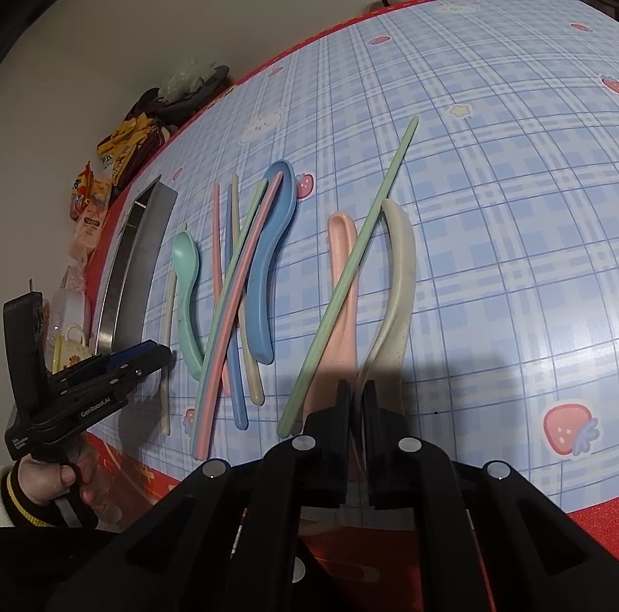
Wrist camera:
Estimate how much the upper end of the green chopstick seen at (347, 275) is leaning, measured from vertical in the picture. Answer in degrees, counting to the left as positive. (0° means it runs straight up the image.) -23
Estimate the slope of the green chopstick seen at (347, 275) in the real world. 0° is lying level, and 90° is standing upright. 4°
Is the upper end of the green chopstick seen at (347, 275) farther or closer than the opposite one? farther
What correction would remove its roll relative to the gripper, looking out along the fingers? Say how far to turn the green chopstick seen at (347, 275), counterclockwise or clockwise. turn it 23° counterclockwise
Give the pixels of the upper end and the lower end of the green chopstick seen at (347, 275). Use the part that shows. (417, 117) and (282, 438)
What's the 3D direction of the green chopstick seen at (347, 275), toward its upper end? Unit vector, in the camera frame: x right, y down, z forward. (0.39, -0.91, 0.12)
